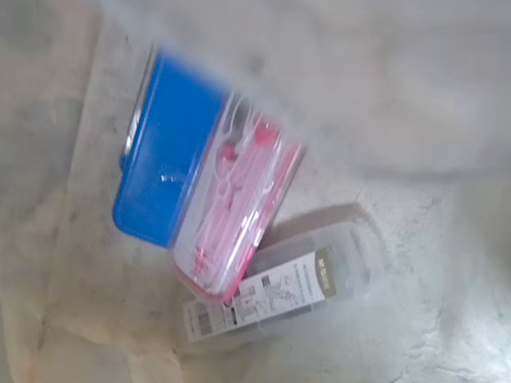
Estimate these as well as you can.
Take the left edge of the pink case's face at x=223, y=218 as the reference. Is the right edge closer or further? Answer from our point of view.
closer
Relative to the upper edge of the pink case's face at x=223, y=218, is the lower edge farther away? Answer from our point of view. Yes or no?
yes
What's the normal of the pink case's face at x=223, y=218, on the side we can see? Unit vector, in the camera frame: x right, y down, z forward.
x=-0.46, y=0.09, z=-0.88
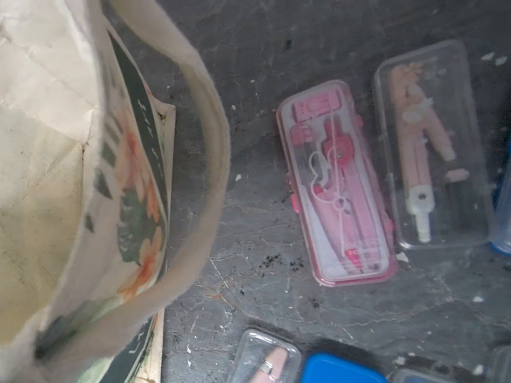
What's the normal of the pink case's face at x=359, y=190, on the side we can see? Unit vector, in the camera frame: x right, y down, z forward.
x=-0.01, y=-0.26, z=-0.97
